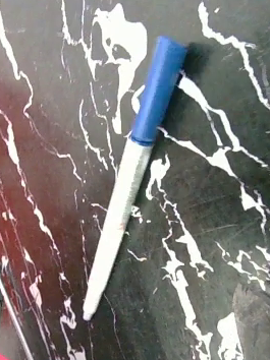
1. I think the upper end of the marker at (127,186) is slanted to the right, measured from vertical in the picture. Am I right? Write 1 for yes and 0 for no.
1
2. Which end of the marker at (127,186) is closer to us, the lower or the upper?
Upper
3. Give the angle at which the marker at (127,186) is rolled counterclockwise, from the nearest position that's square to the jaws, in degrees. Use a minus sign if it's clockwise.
-15
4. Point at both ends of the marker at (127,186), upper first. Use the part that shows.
(173,39) and (86,320)
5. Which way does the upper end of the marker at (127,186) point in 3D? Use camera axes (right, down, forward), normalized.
[0.27, -0.83, -0.50]
